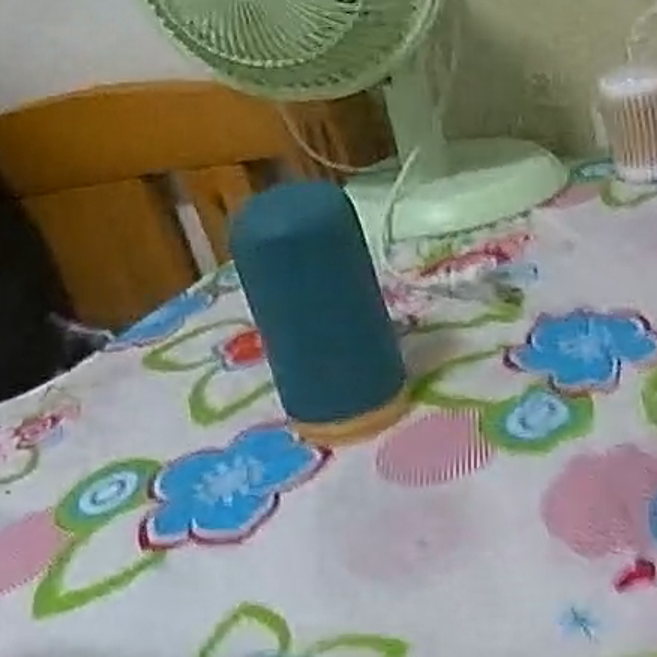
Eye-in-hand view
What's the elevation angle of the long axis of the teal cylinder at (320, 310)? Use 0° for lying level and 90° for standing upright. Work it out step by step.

Ends: upper (281, 185); lower (358, 437)
Axis, lower to upper (right, down, forward): (-0.26, -0.90, -0.36)
Up: (-0.28, -0.88, -0.39)
Result: 87 degrees.

